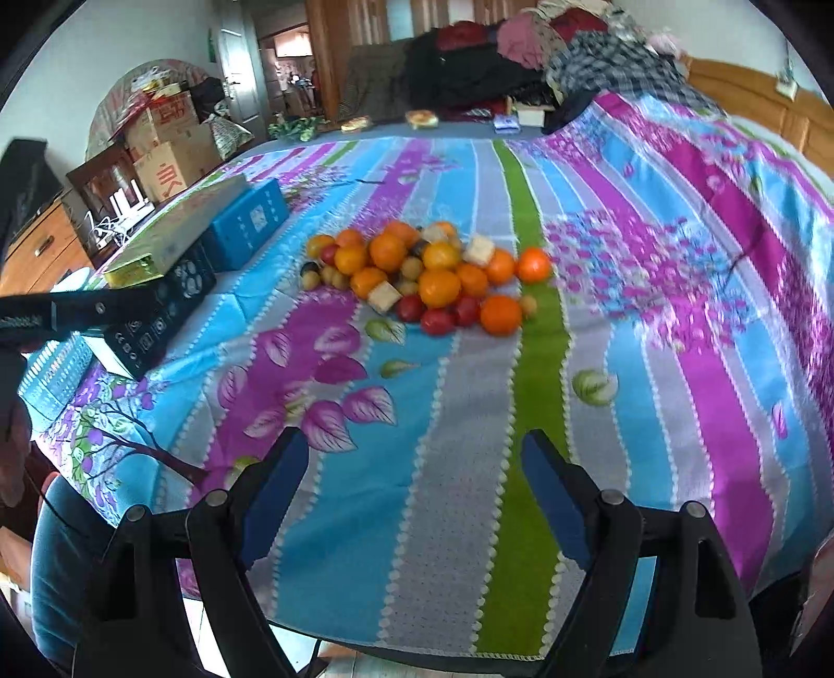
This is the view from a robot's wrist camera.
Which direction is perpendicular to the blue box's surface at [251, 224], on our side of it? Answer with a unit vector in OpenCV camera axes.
[0.98, 0.00, -0.18]
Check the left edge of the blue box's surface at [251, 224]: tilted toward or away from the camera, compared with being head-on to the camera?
Toward the camera.
